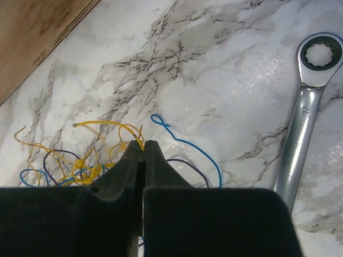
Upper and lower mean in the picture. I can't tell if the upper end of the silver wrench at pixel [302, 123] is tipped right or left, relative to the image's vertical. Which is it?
right
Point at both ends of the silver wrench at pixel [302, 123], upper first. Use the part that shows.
[325, 32] and [279, 208]
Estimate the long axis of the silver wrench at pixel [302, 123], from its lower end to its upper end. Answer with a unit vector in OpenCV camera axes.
(0.19, -0.97, -0.16)
